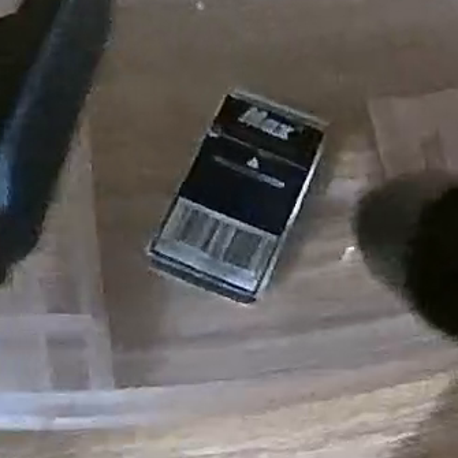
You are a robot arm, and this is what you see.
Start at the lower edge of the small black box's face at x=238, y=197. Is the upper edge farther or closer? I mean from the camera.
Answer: Farther.
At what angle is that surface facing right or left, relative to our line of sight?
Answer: Right by 2°.
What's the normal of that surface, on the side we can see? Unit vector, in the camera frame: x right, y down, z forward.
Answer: (0.03, -0.23, -0.97)
